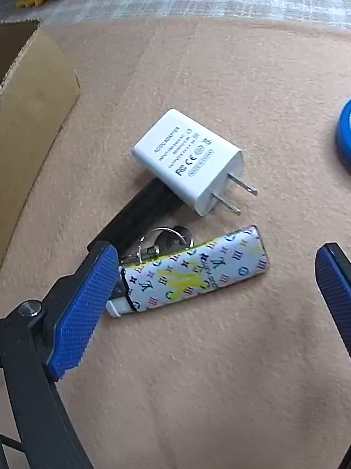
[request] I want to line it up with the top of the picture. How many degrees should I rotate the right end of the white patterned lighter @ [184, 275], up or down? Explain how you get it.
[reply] Ends: right [264, 244]; left [104, 301]
Result: Turn it down by 20 degrees.
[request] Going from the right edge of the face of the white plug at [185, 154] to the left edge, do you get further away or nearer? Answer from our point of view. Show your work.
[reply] Normal (right, down, forward): [-0.28, -0.24, -0.93]
Result: Further away.
